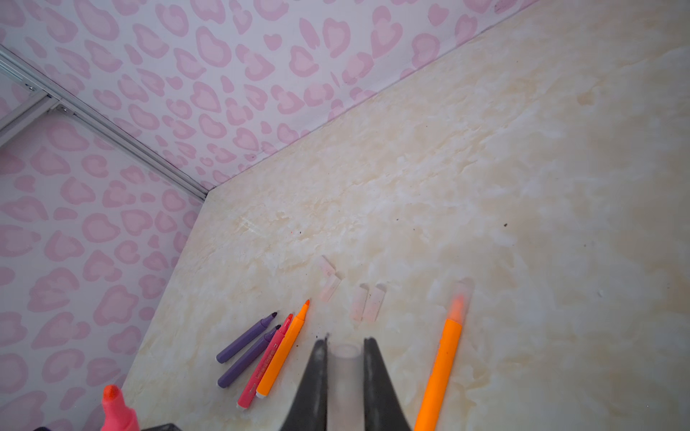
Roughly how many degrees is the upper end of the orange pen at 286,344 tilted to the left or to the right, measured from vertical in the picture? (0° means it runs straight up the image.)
Right by 27 degrees
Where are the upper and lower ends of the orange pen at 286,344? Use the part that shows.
309,300 and 259,397
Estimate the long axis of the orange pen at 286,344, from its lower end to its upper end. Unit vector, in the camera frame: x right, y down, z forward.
[0.46, -0.83, 0.32]
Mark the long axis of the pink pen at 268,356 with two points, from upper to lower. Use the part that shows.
291,313 and 240,407
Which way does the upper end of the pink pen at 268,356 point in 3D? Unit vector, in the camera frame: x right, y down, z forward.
[0.49, -0.82, 0.29]
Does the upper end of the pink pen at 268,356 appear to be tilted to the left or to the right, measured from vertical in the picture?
Right
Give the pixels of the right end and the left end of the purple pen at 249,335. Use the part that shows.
277,312 and 217,361
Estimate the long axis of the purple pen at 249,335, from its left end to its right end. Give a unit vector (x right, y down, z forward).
[0.78, -0.61, -0.11]
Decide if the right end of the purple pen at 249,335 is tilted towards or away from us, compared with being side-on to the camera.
Towards
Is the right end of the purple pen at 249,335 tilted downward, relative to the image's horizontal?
No
